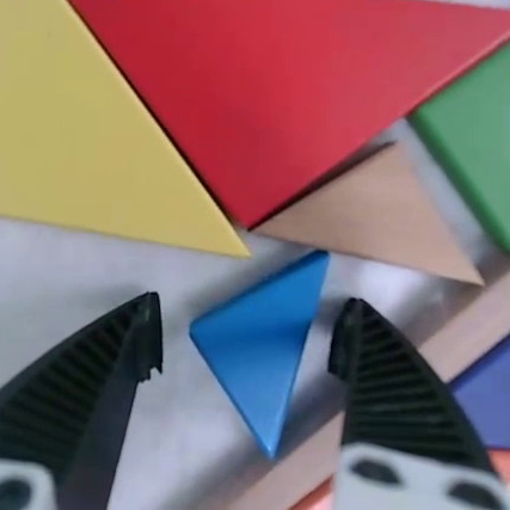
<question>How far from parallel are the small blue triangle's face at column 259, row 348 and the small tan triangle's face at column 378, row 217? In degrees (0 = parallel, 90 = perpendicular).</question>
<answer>5 degrees</answer>
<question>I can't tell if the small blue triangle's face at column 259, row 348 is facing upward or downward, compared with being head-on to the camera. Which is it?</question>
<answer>downward</answer>
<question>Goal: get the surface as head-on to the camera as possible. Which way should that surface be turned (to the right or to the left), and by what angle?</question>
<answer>turn it to the left by 3 degrees</answer>
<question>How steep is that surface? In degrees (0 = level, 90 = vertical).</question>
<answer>4 degrees</answer>
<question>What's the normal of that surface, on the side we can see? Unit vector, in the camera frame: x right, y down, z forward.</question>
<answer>x=0.05, y=0.22, z=-0.97</answer>
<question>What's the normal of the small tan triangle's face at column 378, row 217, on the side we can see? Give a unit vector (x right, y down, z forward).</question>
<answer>x=0.04, y=0.30, z=-0.95</answer>
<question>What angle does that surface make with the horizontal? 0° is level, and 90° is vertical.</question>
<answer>1 degree</answer>
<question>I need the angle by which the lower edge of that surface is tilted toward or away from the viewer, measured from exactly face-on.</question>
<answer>away from the viewer by 14 degrees</answer>
